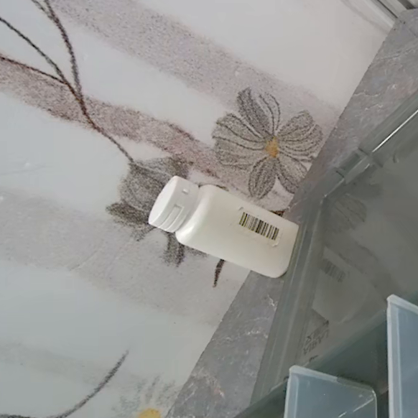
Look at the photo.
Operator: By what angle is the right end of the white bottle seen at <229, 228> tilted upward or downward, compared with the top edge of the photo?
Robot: 24 degrees downward
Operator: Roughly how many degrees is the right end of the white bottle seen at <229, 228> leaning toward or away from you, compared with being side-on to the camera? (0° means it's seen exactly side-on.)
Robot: 13 degrees away from me
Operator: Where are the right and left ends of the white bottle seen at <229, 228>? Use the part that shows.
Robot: <292, 256> and <158, 195>
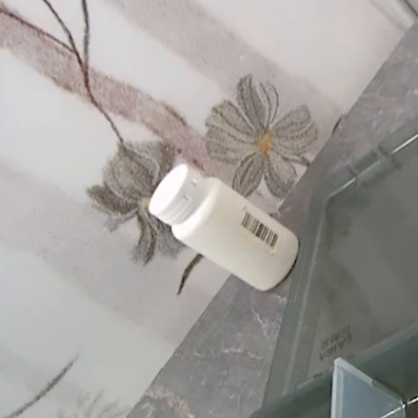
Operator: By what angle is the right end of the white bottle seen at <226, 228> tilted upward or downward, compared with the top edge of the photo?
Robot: 34 degrees downward
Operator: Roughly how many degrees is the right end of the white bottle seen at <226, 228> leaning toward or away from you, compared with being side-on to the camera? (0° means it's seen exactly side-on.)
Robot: 20 degrees away from me
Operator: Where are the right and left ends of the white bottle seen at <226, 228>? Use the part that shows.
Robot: <289, 270> and <159, 183>
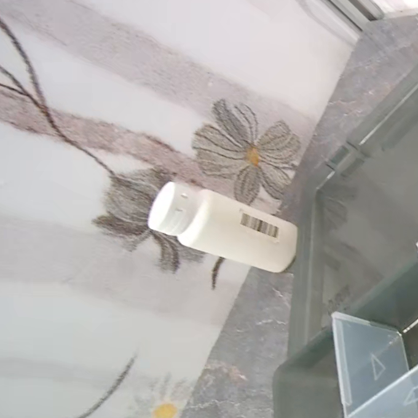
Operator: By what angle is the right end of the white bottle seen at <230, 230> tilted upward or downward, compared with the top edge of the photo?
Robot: 20 degrees downward
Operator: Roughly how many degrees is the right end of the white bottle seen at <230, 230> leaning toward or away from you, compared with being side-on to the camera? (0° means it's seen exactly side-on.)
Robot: 17 degrees away from me
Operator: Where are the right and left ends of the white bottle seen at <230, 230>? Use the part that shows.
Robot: <295, 254> and <153, 201>
